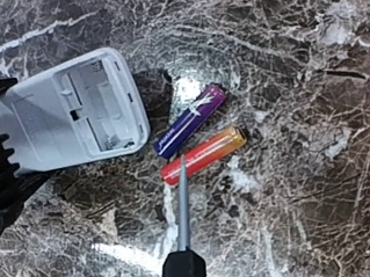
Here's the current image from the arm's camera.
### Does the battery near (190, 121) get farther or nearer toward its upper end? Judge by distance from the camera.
Nearer

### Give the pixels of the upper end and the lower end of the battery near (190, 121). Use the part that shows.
(221, 87) and (159, 154)

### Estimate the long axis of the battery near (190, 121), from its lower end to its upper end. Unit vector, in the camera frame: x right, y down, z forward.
x=0.66, y=-0.72, z=-0.22

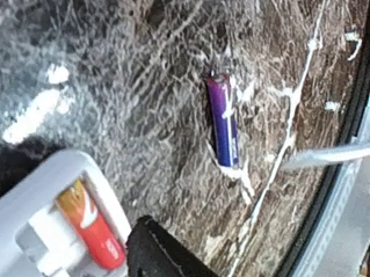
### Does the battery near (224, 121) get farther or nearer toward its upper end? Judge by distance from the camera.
Nearer

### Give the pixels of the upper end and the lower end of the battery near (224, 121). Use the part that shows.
(218, 74) and (228, 168)

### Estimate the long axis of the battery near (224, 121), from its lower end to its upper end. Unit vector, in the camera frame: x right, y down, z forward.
x=-0.14, y=-0.87, z=-0.48

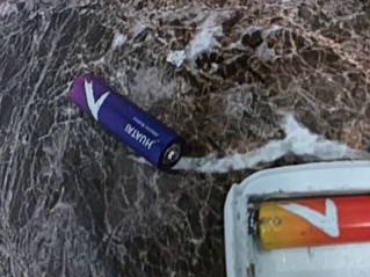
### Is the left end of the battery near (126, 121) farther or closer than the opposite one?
Farther

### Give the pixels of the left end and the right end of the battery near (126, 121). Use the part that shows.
(74, 82) and (178, 160)

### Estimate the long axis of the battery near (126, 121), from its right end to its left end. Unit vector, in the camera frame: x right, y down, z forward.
x=-0.70, y=-0.51, z=0.50

